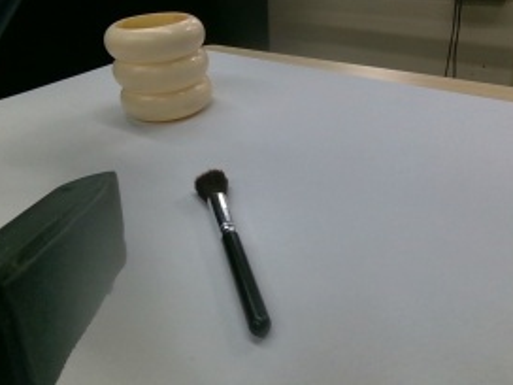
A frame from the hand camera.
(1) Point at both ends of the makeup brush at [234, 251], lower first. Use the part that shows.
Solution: [264, 336] and [207, 171]
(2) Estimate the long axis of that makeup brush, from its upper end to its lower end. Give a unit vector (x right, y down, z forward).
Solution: x=0.27, y=0.53, z=-0.80
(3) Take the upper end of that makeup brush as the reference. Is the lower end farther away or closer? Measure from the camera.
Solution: closer
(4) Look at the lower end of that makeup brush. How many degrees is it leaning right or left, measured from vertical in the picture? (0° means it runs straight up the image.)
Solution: 19 deg right
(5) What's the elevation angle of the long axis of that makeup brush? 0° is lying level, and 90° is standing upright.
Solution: 1 deg
